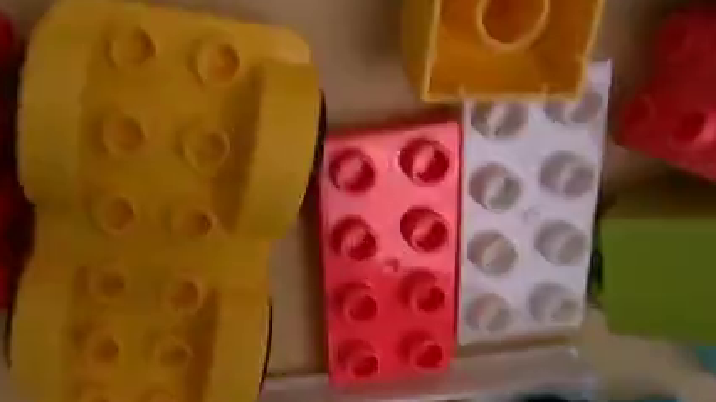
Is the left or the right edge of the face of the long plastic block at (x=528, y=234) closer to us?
Left.
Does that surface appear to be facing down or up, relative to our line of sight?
Down.
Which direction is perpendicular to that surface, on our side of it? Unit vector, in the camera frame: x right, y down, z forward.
x=0.18, y=0.27, z=-0.95
